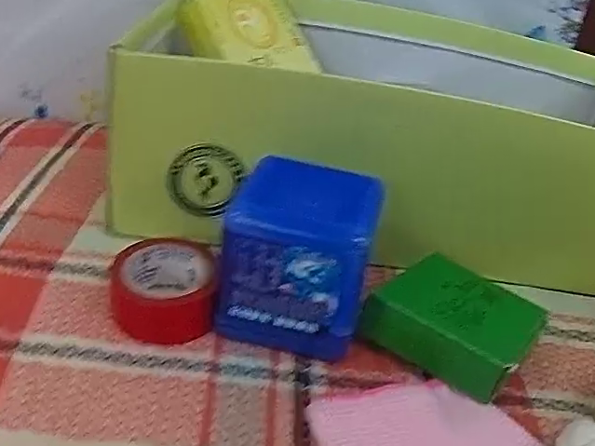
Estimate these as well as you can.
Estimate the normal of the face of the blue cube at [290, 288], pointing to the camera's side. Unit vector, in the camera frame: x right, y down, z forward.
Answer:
x=-0.20, y=0.46, z=-0.87
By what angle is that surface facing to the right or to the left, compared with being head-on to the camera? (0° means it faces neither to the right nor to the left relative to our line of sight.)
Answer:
left by 14 deg
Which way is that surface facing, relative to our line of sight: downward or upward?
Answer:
down
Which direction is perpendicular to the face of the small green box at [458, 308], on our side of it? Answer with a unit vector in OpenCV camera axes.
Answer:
x=0.22, y=-0.86, z=-0.46
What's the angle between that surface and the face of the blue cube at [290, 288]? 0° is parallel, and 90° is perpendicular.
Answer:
87 deg
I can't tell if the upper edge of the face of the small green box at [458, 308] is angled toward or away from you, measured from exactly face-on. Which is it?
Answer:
away
